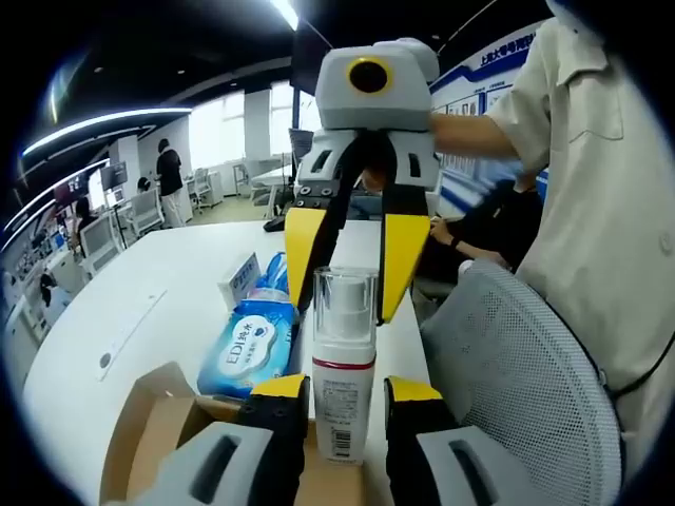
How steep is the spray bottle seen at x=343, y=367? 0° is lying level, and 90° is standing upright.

61 degrees

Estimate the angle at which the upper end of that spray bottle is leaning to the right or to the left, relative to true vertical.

right by 1 degree

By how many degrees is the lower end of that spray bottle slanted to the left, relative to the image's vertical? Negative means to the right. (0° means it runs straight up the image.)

1

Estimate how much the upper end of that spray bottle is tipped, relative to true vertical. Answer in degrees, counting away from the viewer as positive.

29

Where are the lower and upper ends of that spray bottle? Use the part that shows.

x=342, y=463 and x=345, y=268

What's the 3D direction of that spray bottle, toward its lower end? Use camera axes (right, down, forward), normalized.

[-0.02, 1.00, -0.03]

